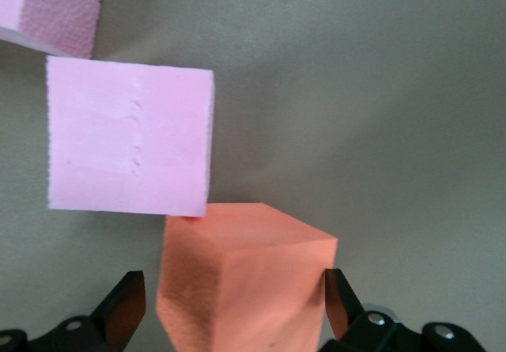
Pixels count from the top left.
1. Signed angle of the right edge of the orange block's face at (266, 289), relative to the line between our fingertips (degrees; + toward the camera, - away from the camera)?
-33
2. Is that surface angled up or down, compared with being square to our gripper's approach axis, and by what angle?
4° down
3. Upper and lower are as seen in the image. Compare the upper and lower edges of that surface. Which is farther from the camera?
lower
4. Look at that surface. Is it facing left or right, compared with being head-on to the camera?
right
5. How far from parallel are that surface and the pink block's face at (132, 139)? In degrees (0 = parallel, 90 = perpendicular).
27°
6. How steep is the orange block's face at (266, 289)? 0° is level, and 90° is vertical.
27°
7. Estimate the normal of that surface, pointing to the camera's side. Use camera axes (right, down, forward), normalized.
[0.54, 0.19, -0.82]
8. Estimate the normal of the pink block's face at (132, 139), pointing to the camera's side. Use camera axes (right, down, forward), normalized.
[0.10, 0.16, -0.98]
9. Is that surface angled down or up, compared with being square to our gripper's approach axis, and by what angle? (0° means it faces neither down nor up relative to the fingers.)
1° down
